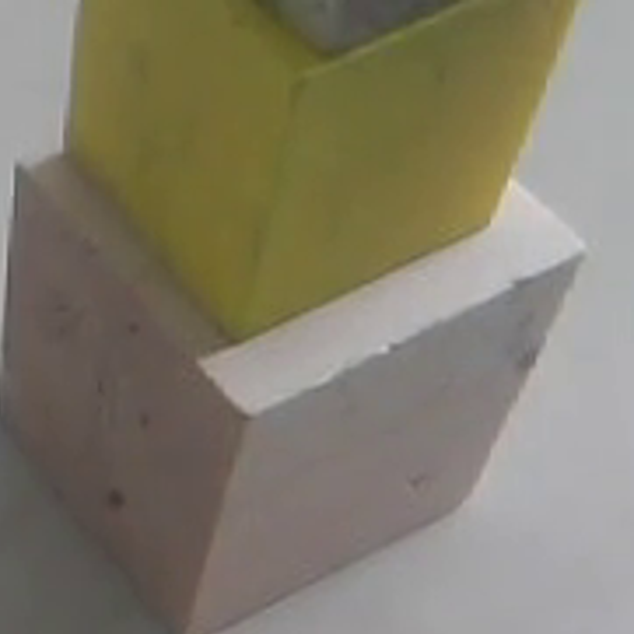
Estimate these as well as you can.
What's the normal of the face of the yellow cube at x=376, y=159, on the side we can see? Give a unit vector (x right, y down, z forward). (0.59, 0.64, -0.49)
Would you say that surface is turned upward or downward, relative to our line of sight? down
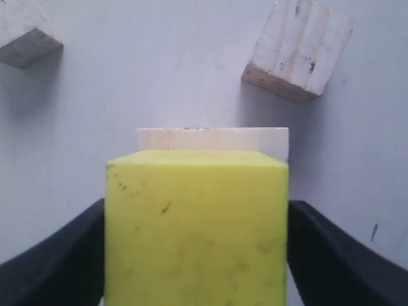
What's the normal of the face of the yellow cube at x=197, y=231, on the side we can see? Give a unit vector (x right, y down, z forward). (0.03, -0.04, -1.00)
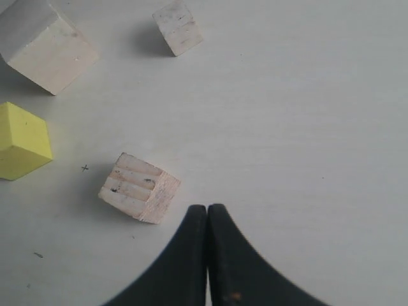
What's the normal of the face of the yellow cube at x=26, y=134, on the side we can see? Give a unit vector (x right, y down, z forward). (0.90, -0.43, -0.12)
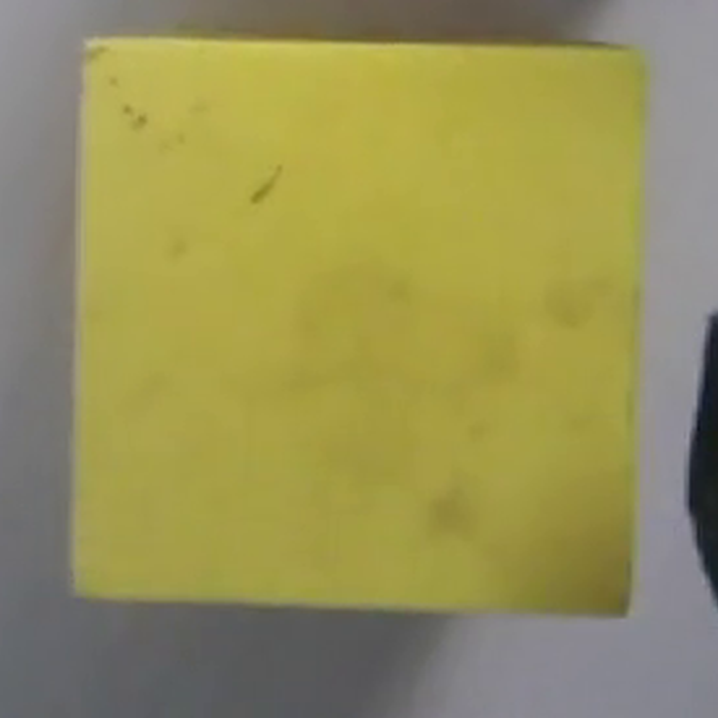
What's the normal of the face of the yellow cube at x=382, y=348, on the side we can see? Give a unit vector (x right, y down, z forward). (-0.02, 0.23, -0.97)
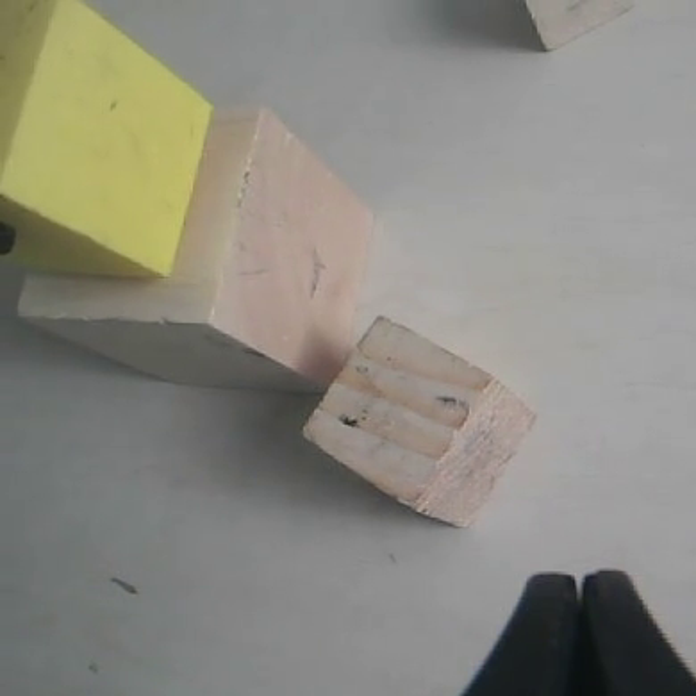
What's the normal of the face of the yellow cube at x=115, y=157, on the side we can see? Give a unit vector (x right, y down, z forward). (0.84, 0.07, -0.53)
